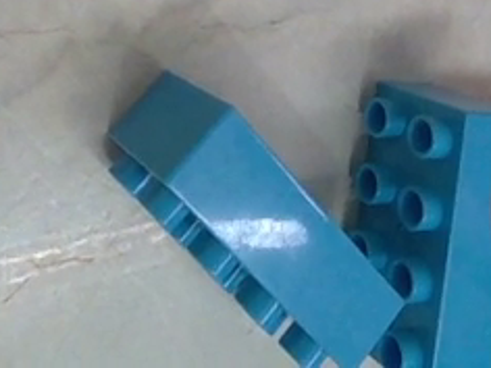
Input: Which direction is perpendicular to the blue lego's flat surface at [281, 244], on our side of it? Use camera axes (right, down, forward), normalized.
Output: x=0.47, y=0.33, z=-0.82
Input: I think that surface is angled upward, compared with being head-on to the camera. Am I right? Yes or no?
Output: No
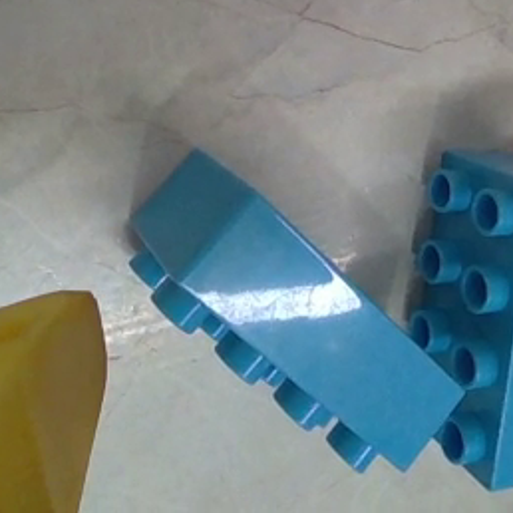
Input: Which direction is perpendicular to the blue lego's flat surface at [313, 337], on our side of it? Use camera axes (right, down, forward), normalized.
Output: x=0.36, y=0.35, z=-0.86
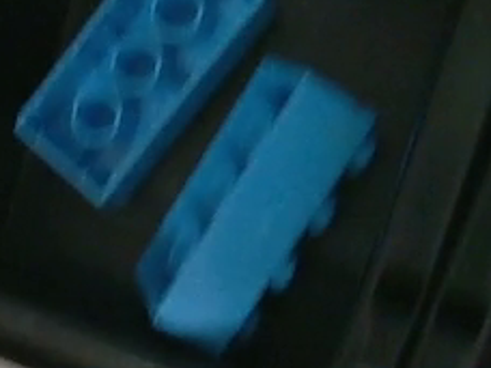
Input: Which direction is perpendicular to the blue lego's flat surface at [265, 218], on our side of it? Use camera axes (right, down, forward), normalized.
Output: x=0.17, y=0.19, z=-0.97
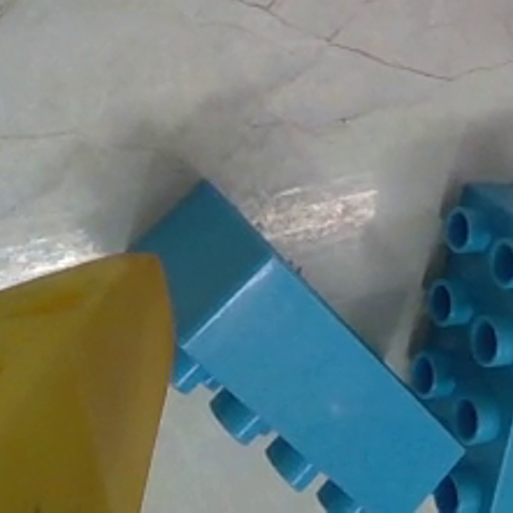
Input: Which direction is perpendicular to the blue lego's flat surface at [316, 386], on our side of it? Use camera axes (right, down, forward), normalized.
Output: x=0.36, y=0.44, z=-0.82
